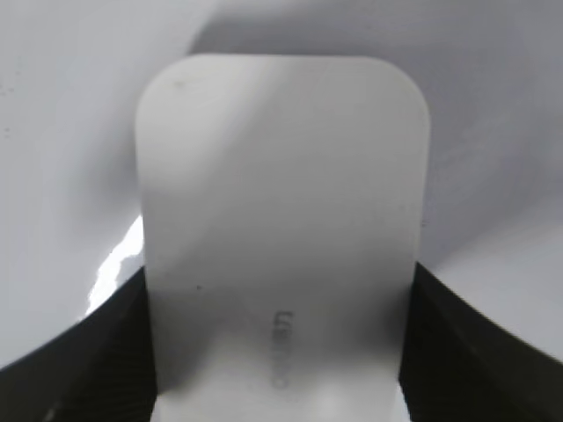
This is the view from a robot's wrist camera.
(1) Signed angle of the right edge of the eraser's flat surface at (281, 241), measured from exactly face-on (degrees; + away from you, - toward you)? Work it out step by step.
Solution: Normal (right, down, forward): x=0.01, y=0.29, z=-0.96
Result: 1
